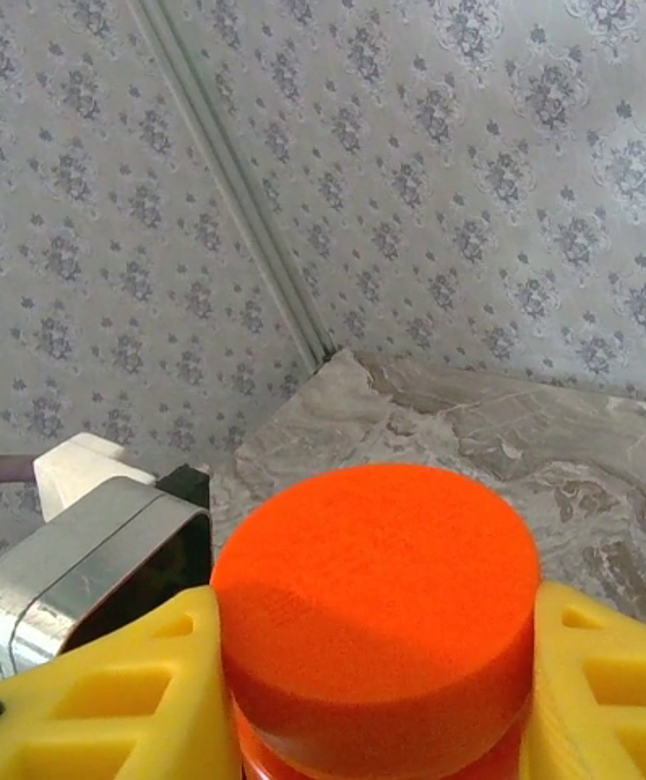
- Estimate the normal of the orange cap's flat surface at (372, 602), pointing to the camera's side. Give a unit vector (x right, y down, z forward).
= (-0.11, -0.84, -0.54)
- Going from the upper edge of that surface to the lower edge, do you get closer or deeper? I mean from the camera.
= closer
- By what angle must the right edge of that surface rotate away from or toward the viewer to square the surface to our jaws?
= turn it away from the viewer by 3 deg
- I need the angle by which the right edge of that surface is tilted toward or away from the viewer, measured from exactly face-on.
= toward by 5 deg
